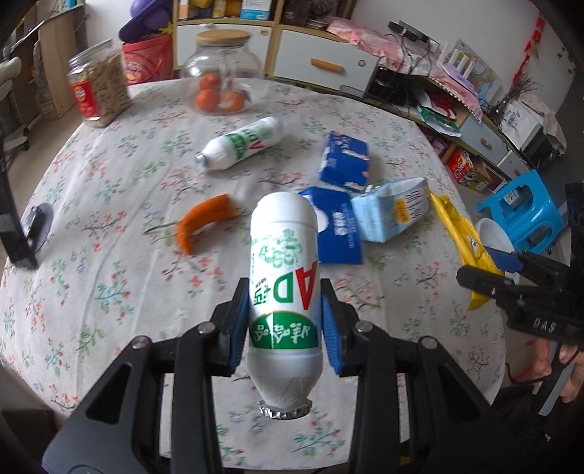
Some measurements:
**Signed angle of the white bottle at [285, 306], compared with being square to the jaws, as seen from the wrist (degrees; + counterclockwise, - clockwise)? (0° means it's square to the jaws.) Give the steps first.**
Ends: upper [284, 192]; lower [286, 419]
Axis, lower to upper (right, down, forward): [-0.02, -0.93, 0.36]
Fingers: [-0.05, -0.30, 0.95]
Result: 0

